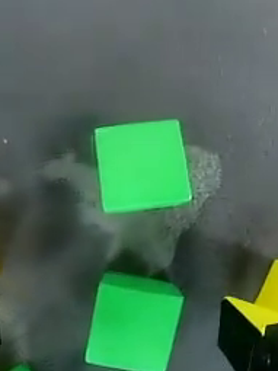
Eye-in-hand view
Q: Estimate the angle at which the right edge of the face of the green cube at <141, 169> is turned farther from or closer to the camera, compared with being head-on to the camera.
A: Farther from the camera by 3 degrees
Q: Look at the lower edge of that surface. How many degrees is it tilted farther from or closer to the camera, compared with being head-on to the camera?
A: Closer to the camera by 7 degrees
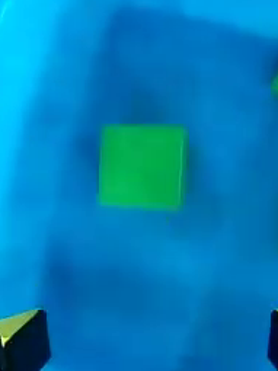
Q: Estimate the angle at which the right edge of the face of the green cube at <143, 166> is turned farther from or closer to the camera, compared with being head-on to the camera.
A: Closer to the camera by 12 degrees
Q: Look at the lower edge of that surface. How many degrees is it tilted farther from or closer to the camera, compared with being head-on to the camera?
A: Farther from the camera by 2 degrees
